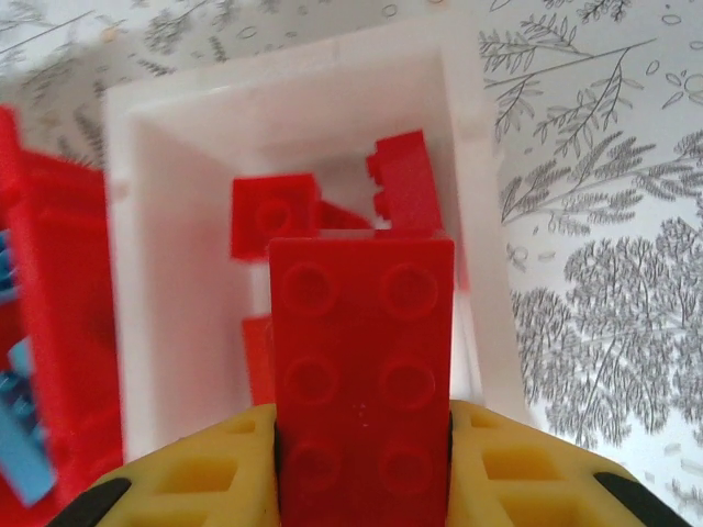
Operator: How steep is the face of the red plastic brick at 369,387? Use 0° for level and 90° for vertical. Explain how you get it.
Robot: Normal (right, down, forward): (-0.06, 0.16, -0.99)
Up: (-0.21, -0.04, -0.98)
Result: 15°
